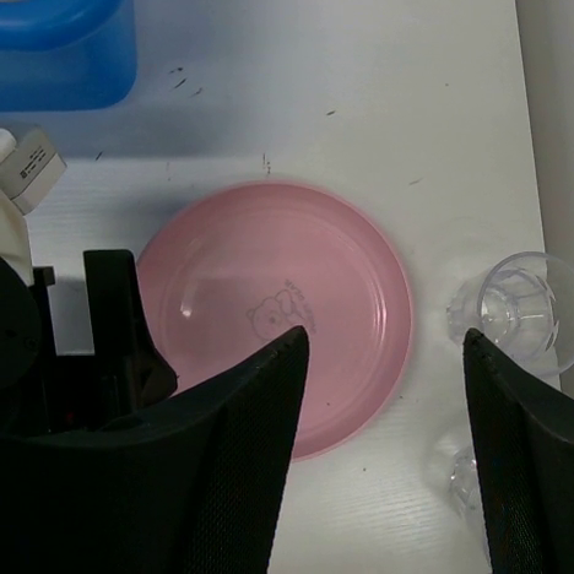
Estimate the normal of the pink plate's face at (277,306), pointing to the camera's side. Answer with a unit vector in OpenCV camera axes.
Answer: (0.00, -0.07, -1.00)
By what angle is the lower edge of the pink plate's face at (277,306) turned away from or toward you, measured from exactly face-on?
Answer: 2° toward me
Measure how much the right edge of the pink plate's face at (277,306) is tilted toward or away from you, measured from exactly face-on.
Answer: 1° toward me
